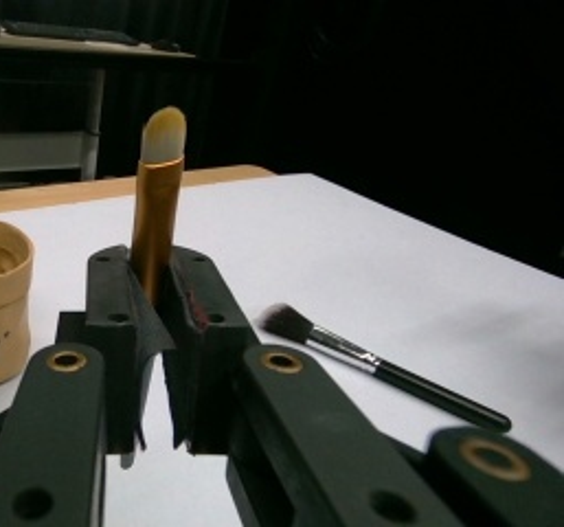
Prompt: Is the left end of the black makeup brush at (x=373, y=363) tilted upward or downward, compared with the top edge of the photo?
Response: Up.

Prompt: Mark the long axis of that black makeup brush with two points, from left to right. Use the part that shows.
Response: (x=268, y=311) and (x=509, y=430)

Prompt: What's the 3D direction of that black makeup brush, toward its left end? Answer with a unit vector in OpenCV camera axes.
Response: (-0.89, -0.42, 0.16)

